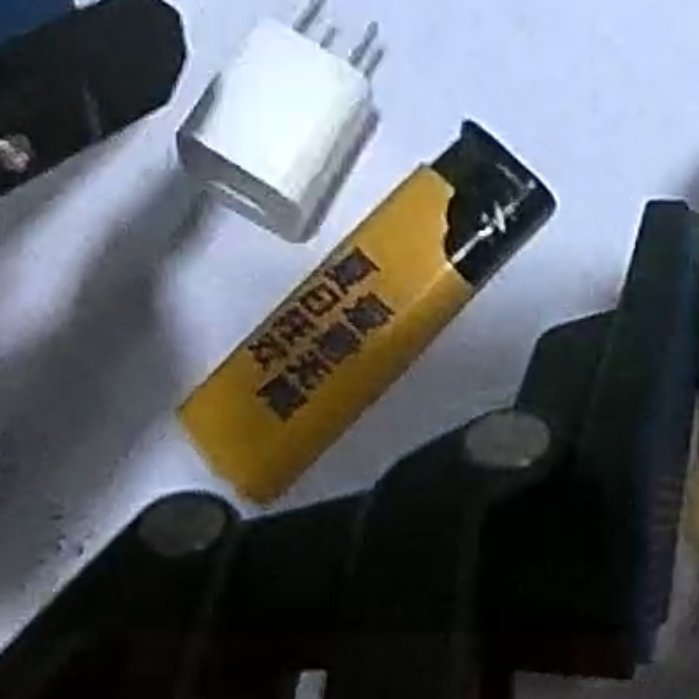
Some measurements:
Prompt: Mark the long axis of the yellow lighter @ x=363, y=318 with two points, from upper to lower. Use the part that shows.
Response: x=515, y=159 and x=214, y=476

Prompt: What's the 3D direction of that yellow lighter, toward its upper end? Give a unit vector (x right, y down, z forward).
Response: [0.69, -0.72, -0.06]

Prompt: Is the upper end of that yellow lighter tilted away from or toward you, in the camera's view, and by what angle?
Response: Toward me by 2 degrees

